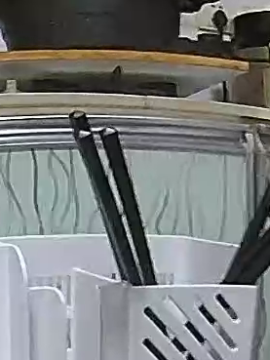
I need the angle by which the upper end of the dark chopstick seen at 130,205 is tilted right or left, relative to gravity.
Left by 14°

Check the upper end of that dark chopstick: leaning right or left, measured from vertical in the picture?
Left

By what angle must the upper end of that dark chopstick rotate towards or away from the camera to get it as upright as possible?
Turn it away from the camera by 30°

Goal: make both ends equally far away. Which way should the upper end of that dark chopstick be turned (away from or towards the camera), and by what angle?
Turn it away from the camera by 31°

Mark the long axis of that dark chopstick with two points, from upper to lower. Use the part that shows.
107,127 and 150,285

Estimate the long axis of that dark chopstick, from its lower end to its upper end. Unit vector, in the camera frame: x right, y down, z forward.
[-0.20, -0.86, -0.47]

